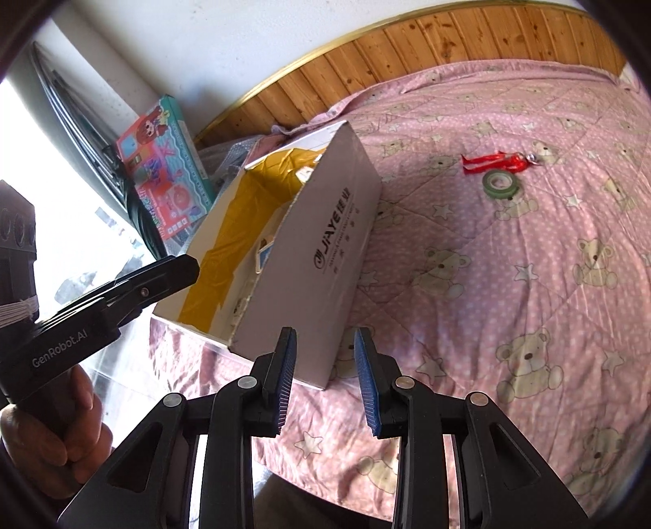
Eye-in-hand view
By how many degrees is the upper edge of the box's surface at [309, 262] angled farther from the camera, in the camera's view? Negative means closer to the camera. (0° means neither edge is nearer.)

5

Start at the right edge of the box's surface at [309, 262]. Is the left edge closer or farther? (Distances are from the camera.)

closer

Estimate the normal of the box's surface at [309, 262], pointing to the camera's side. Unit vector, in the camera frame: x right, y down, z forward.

(0.80, -0.06, -0.60)

